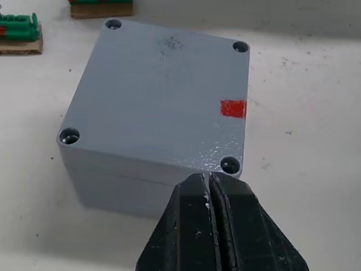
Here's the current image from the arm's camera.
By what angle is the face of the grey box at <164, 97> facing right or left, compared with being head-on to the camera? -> 5 degrees right.
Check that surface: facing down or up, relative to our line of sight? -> Up.
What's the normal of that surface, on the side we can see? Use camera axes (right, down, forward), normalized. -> x=0.10, y=-0.57, z=-0.81
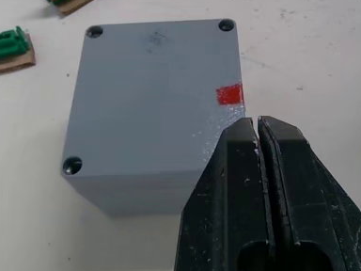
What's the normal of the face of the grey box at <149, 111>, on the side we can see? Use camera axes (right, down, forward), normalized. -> x=-0.11, y=-0.43, z=-0.90
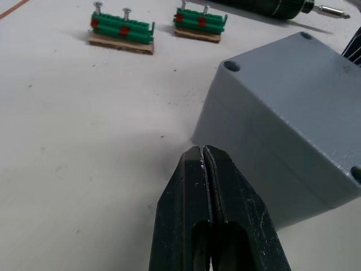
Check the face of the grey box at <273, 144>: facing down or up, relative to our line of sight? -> Down.
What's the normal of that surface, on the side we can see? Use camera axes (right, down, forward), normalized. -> x=-0.77, y=0.40, z=-0.50
